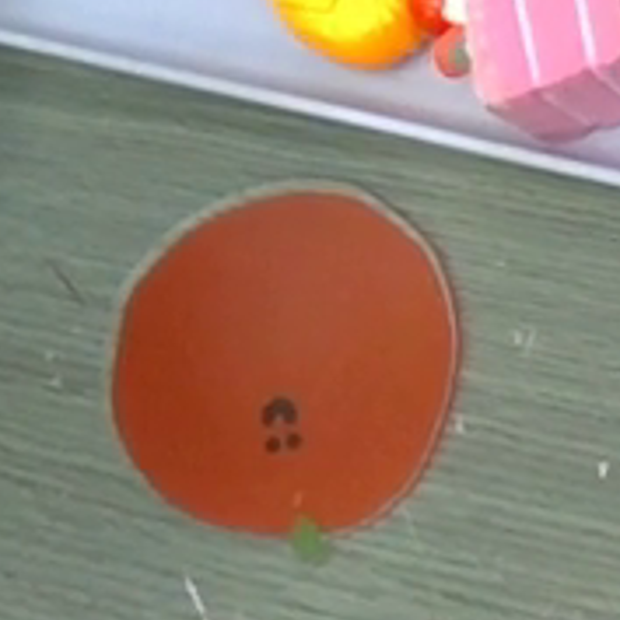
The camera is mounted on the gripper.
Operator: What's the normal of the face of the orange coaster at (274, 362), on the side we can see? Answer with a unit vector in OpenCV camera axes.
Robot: (-0.57, -0.18, -0.80)
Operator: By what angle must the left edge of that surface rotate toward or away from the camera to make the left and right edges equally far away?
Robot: turn it toward the camera by 37°
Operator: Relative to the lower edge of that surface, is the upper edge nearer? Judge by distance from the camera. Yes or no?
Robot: no
